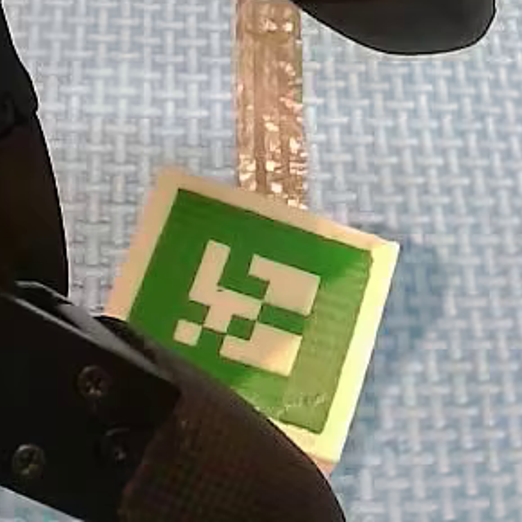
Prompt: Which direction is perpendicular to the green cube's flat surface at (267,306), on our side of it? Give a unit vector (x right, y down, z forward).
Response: (0.15, -0.46, -0.88)

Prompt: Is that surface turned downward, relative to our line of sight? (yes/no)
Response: No

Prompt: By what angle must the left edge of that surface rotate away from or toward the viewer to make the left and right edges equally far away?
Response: Turn it away from the viewer by 10°

